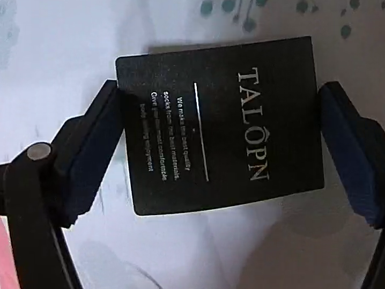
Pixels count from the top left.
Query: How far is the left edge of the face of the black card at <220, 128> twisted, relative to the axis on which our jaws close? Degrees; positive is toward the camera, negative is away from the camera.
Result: 4
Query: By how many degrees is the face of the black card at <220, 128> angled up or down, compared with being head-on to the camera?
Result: Down by 10°
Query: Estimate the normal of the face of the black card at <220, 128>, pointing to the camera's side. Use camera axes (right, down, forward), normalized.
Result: x=0.01, y=0.22, z=-0.98
